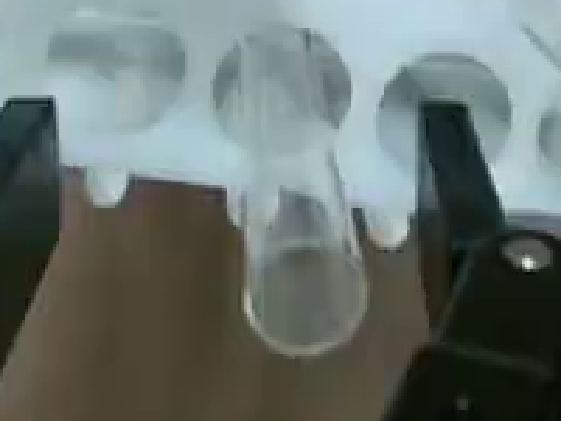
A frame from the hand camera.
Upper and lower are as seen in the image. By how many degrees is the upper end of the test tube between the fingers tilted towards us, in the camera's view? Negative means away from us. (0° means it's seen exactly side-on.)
-42
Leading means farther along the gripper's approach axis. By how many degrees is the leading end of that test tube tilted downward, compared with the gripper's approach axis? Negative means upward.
-22
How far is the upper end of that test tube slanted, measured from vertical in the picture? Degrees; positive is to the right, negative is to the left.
-8
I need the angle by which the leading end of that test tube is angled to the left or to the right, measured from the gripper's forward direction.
To the left by 8°
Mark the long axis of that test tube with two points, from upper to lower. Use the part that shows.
(273,29) and (316,355)
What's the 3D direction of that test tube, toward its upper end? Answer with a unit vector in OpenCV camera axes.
(-0.10, -0.76, 0.64)
